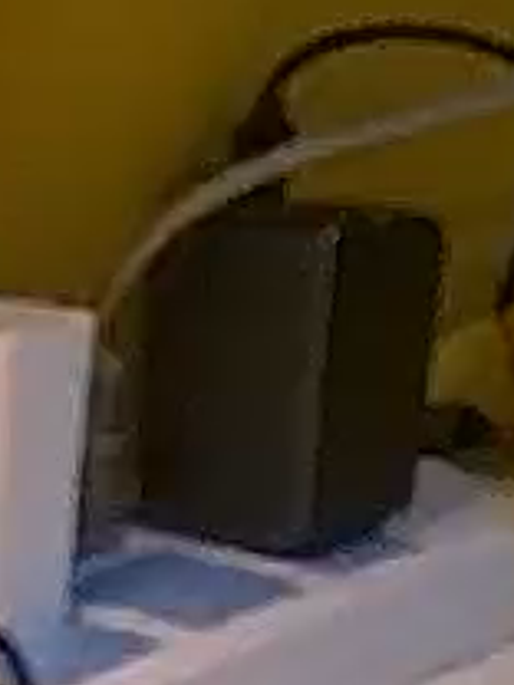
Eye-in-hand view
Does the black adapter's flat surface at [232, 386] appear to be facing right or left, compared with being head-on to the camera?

left

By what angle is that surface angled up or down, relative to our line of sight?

8 deg down

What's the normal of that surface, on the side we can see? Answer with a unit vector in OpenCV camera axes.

x=-0.49, y=0.10, z=-0.87

